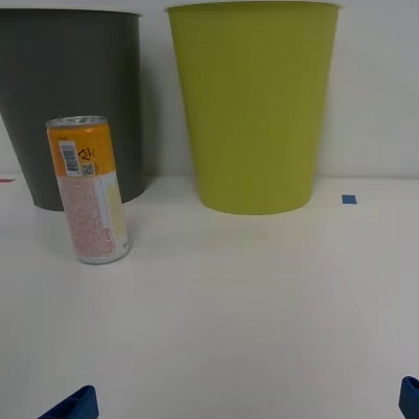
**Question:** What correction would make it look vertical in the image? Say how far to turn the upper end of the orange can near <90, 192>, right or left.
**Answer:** turn it right by 10°

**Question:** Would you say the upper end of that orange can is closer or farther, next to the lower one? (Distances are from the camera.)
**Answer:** closer

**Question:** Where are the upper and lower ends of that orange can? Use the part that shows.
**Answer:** <77, 116> and <103, 263>

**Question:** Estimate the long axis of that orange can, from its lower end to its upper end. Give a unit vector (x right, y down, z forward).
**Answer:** x=-0.03, y=-0.94, z=-0.34

